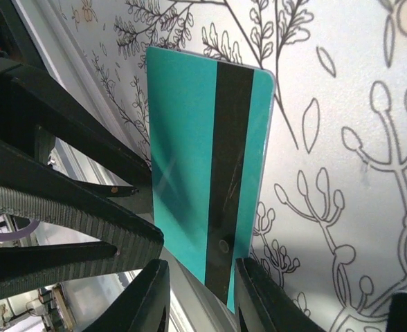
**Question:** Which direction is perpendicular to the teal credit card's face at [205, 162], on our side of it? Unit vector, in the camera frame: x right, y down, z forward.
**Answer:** (-0.75, 0.28, -0.60)

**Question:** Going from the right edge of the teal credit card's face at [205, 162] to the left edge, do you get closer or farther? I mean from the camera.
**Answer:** farther

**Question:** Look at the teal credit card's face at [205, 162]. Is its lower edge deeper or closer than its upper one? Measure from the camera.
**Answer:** deeper

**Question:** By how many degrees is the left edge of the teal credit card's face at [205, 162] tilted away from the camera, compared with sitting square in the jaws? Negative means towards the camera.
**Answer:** 48

